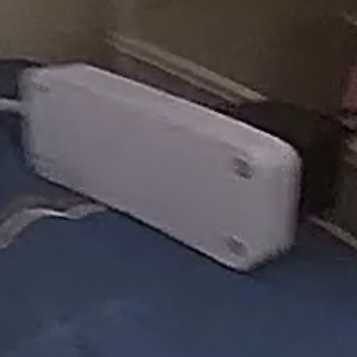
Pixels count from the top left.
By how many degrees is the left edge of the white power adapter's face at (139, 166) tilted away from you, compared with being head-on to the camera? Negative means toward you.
36
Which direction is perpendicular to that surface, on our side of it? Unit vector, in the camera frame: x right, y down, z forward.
(-0.55, 0.09, -0.83)
